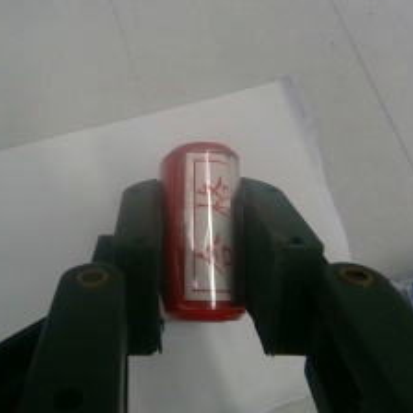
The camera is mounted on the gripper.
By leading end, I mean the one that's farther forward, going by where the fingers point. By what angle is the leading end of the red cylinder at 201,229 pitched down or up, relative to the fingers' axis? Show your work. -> Ends: upper 197,142; lower 205,320
Axis, lower to upper (right, down, forward): [-0.04, -0.97, 0.22]
Fingers: [-0.11, -0.33, 0.94]
Result: Up by 58°.
